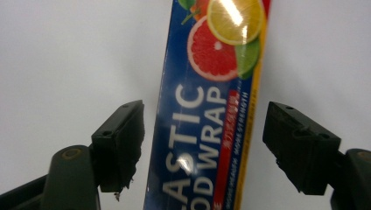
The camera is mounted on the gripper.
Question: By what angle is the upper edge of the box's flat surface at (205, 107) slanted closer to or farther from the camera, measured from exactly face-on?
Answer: closer to the camera by 2 deg

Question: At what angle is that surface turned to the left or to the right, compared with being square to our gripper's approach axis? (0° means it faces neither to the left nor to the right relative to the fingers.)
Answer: to the left by 3 deg

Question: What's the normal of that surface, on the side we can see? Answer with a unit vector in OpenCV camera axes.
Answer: x=-0.04, y=0.02, z=-1.00

